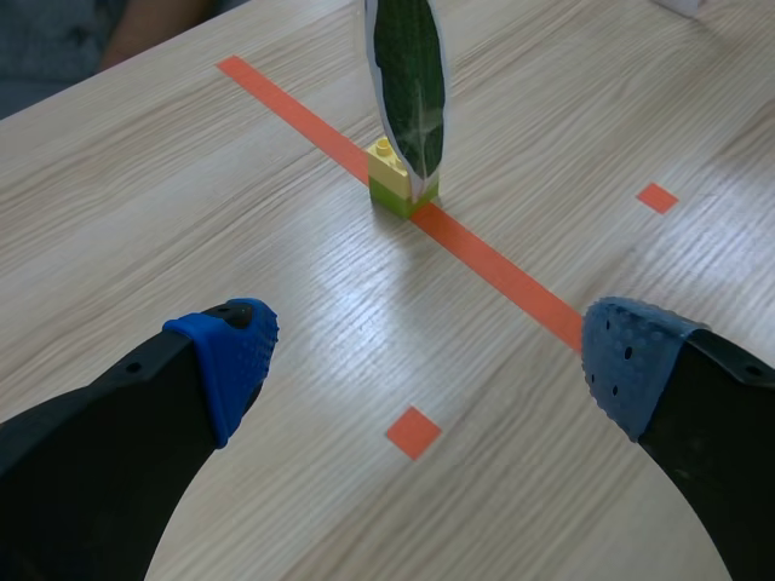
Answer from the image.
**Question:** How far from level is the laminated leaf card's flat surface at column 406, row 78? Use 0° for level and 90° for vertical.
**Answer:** 83°.

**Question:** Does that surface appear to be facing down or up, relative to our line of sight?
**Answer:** Down.

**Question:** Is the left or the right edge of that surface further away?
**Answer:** Right.

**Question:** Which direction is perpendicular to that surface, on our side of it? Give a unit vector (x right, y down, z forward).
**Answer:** x=0.67, y=0.54, z=-0.51

